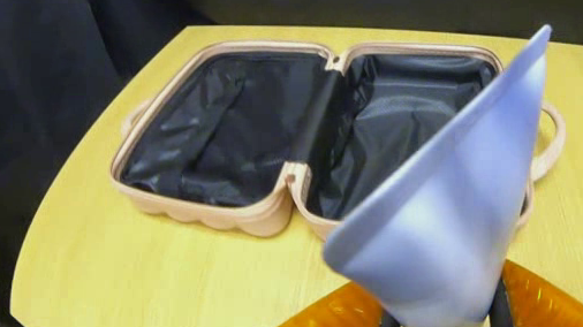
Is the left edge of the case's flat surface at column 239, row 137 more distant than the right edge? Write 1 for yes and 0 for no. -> 1
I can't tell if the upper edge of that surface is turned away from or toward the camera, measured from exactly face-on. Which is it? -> away
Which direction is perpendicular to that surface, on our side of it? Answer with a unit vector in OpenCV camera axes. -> x=-0.20, y=-0.58, z=-0.79
